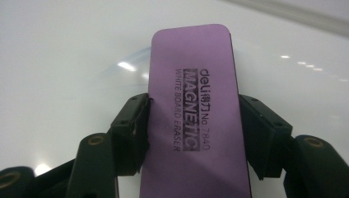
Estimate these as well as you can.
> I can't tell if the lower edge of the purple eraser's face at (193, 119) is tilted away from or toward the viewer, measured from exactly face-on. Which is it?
toward
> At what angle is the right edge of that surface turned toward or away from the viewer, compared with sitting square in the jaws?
toward by 9 degrees
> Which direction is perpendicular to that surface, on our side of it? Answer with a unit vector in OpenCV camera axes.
[-0.14, -0.32, -0.94]
